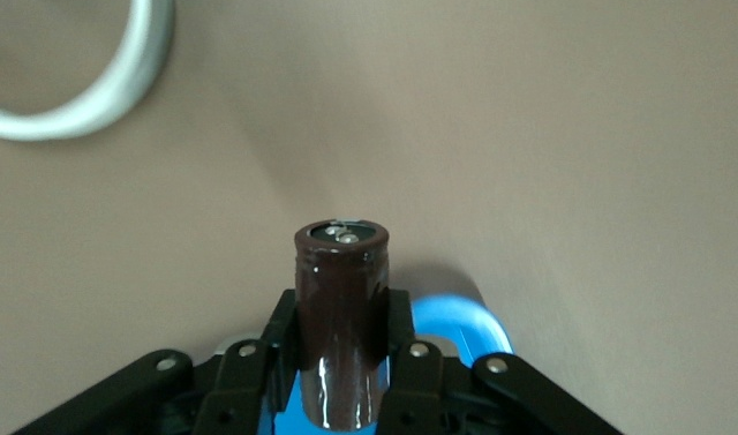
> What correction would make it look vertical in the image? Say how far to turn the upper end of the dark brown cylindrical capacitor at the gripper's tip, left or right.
Turn it right by 1 deg.
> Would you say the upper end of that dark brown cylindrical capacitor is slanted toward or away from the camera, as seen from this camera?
Toward the camera.
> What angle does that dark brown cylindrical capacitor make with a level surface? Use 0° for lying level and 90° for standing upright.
5 deg.
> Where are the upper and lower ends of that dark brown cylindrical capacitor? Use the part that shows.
column 343, row 219 and column 345, row 431
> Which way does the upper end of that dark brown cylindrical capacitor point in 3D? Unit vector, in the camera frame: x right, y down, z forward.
[0.00, -0.96, -0.28]
